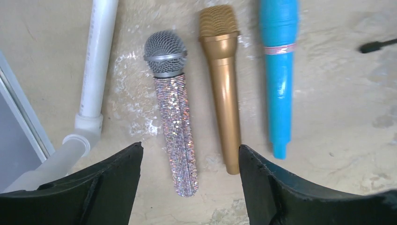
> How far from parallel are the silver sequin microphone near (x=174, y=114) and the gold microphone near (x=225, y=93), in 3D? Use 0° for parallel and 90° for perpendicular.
5°
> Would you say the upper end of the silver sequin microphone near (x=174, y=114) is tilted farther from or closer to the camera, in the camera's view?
closer
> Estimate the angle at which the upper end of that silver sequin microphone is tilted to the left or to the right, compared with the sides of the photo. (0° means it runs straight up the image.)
left by 9°
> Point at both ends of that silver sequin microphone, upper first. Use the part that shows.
(x=161, y=30) and (x=188, y=197)
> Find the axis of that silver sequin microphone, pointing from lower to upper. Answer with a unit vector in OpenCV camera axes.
[-0.10, -0.91, -0.40]
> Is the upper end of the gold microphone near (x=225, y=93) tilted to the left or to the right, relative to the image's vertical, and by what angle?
left by 6°
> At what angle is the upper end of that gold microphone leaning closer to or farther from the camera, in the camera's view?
closer by 26°
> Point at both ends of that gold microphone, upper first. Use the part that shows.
(x=215, y=6) and (x=233, y=174)
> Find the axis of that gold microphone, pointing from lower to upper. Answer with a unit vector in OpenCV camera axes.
[-0.16, -0.88, -0.45]
